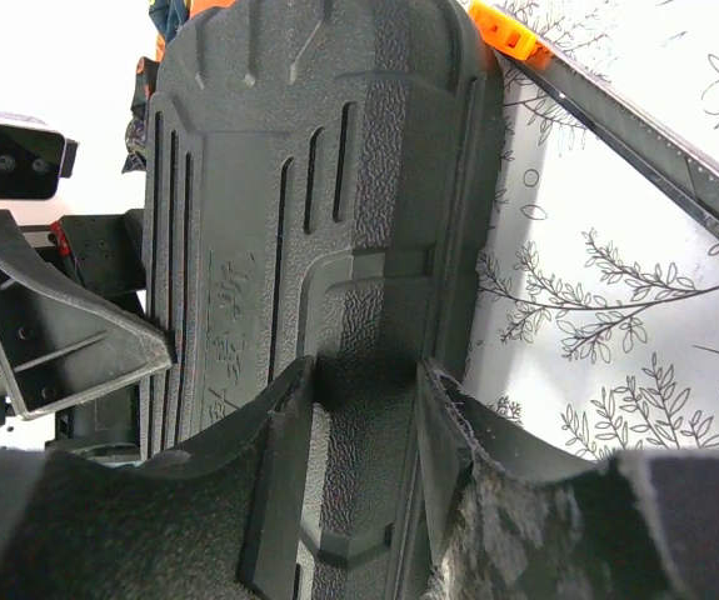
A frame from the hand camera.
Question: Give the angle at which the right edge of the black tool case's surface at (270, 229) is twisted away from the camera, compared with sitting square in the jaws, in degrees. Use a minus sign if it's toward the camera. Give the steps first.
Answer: Normal (right, down, forward): x=-0.74, y=0.06, z=-0.67
Line between the fingertips: x=1.00, y=0.00, z=-0.03
Result: -46

